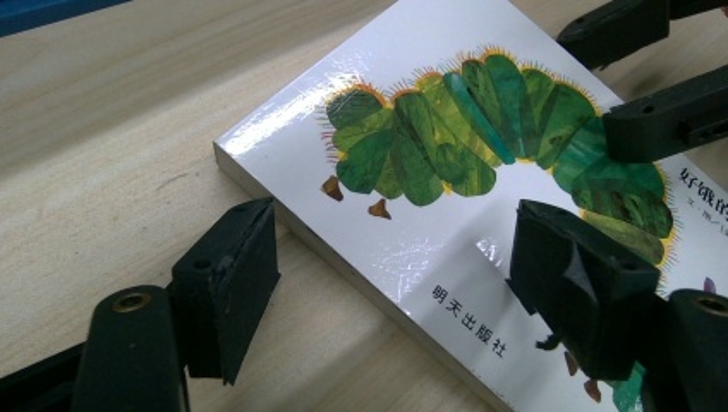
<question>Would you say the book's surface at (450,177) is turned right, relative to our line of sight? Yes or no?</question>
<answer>Yes.</answer>
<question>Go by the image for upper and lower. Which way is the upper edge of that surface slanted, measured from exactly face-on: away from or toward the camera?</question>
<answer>Away.</answer>
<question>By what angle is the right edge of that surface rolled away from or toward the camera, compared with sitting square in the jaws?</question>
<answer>14 degrees away.</answer>
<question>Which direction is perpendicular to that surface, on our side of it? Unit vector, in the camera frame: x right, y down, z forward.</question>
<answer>(0.24, -0.31, -0.92)</answer>
